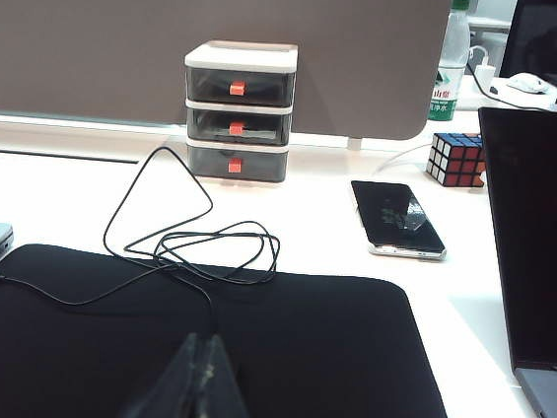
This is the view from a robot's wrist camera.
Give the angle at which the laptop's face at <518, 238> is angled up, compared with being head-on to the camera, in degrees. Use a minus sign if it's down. 4
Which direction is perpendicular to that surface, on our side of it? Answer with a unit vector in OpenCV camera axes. [-0.13, -0.12, -0.98]
